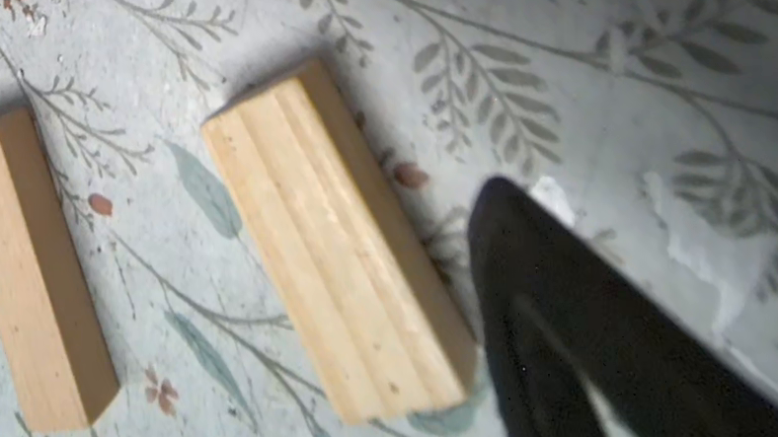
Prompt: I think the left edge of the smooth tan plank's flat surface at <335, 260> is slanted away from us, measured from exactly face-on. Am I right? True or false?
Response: True

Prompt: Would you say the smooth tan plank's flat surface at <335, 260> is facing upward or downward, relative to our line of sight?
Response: Down

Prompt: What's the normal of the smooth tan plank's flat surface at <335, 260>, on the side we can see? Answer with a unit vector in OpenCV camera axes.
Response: (-0.26, 0.45, -0.86)

